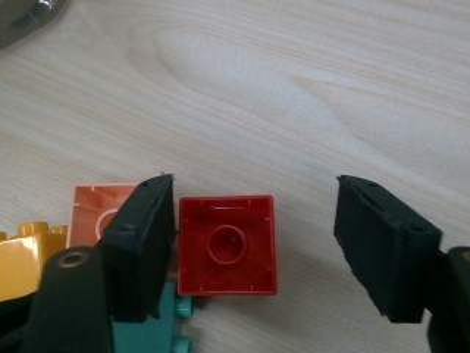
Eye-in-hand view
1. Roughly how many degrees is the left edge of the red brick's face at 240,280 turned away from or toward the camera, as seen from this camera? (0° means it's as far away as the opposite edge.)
3° away from the camera
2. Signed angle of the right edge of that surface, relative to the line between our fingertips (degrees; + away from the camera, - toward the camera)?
-5
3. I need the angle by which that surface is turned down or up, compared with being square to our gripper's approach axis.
32° up
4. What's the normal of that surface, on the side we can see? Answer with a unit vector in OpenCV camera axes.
(-0.06, -0.24, -0.97)
